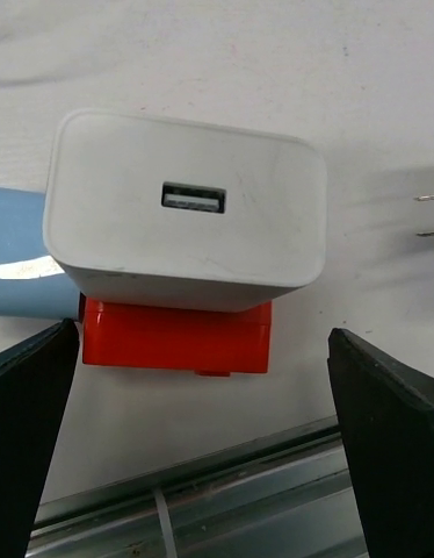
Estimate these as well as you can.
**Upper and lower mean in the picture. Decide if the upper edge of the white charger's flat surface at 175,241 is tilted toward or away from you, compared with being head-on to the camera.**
away

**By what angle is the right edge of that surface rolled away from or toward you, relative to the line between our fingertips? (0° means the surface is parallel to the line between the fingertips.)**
11° away

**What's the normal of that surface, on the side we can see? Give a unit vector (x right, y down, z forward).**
(0.18, -0.11, -0.98)

